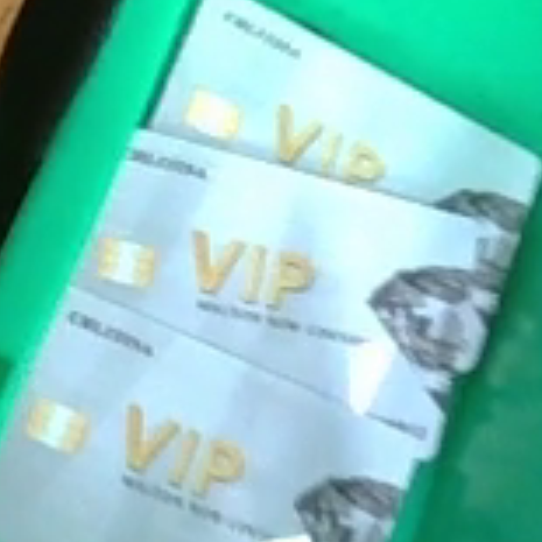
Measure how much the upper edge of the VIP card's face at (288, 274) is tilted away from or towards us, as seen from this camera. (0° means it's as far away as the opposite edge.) Away by 5°
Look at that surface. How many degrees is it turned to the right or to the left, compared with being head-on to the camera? Right by 17°
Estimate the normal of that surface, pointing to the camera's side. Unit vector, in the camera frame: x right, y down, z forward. x=0.28, y=-0.08, z=-0.96
